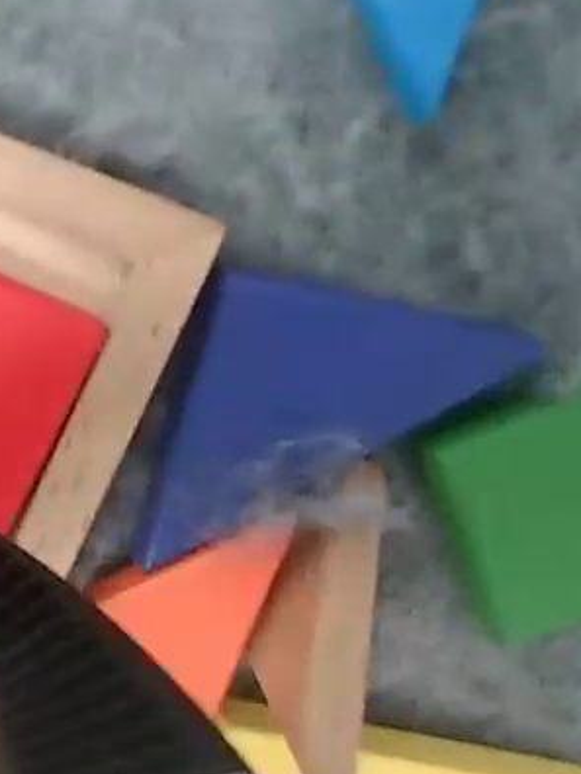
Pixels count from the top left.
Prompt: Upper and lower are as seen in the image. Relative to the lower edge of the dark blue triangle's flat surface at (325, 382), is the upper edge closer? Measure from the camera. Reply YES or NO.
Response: YES

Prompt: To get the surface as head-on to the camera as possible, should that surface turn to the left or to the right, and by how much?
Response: turn it 18° to the left

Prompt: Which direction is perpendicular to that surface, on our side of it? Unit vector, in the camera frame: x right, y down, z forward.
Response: x=0.28, y=0.20, z=-0.94

